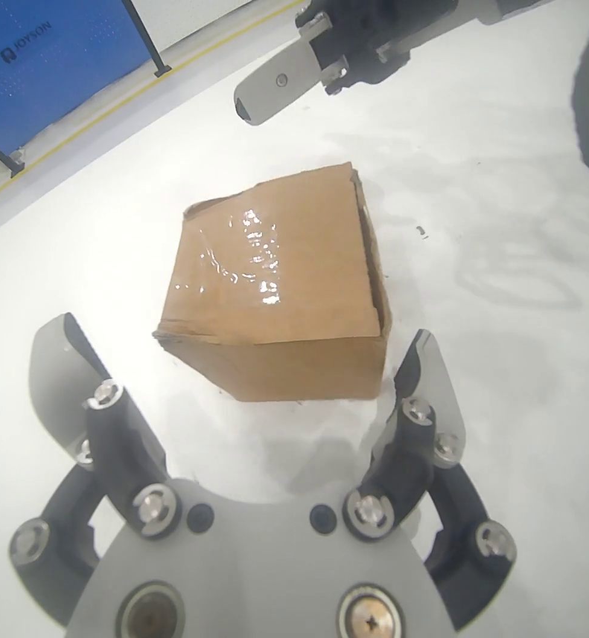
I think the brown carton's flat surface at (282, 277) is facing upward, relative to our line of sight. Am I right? Yes.
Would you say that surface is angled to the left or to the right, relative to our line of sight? Left.
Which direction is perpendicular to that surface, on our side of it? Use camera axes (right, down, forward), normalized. (-0.19, -0.41, -0.89)
